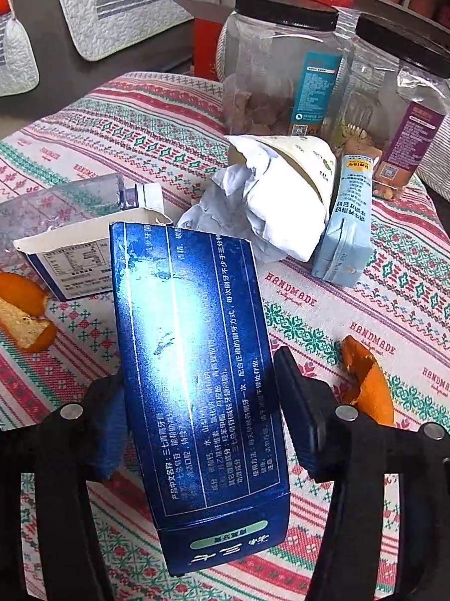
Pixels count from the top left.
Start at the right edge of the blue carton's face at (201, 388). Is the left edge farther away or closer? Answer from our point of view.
closer
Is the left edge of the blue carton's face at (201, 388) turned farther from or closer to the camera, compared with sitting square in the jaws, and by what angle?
24 degrees closer
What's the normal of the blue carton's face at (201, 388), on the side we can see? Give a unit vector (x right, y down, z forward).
x=0.45, y=-0.22, z=-0.87
